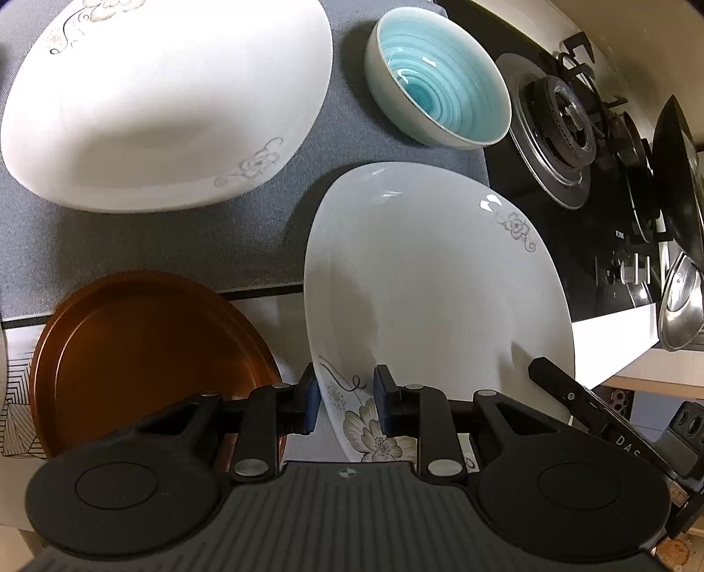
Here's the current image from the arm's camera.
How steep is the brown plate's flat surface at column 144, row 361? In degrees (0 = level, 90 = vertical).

0 degrees.

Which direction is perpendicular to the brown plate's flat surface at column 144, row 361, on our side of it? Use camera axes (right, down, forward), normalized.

(0.42, -0.02, -0.91)

